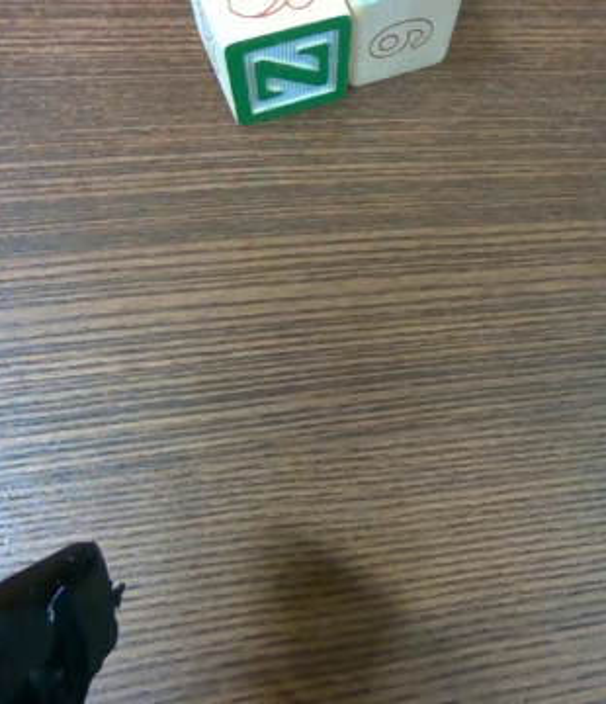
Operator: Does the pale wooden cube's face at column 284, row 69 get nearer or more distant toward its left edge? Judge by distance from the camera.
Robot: nearer
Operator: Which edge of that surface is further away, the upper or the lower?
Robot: lower
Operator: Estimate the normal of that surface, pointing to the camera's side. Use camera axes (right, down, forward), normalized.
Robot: x=0.37, y=0.90, z=-0.24
